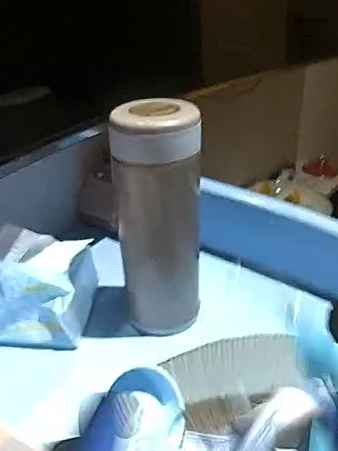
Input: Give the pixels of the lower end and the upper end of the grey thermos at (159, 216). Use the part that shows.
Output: (167, 335) and (153, 97)
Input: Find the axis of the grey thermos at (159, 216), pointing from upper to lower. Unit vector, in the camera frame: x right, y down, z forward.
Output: [0.04, 0.84, 0.54]
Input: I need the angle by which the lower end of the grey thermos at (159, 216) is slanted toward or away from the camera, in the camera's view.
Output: Away by 34 degrees
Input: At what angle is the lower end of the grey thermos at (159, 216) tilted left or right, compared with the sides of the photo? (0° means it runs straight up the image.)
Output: Right by 3 degrees
